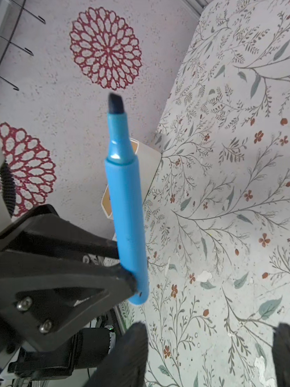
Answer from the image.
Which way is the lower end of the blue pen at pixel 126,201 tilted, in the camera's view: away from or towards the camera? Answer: away
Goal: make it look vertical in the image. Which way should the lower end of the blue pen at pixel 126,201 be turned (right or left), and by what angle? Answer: turn it left by 7 degrees
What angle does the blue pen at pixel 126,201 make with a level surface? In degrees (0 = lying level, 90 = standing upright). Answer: 31 degrees
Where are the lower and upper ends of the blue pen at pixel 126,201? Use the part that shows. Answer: 139,304 and 114,93
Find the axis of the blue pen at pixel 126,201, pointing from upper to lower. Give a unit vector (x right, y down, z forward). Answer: [0.06, 0.87, 0.49]
